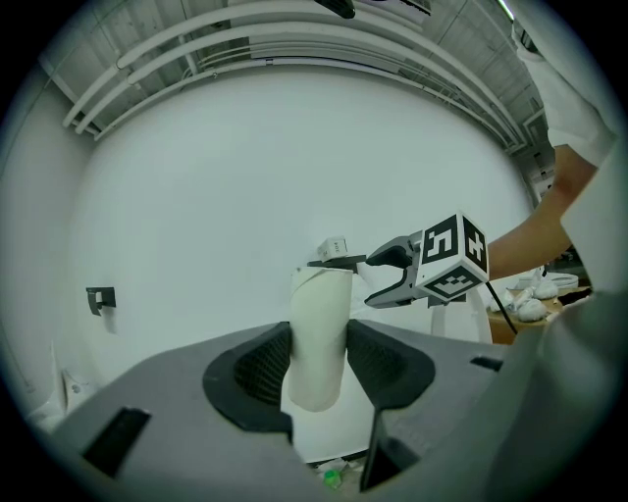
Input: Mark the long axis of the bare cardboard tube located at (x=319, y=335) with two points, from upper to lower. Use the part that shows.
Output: (x=324, y=268) and (x=312, y=411)
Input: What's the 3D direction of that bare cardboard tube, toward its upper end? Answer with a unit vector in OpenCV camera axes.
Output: (0.07, -0.99, 0.08)
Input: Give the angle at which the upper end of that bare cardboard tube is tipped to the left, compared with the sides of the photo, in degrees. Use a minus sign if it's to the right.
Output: -5
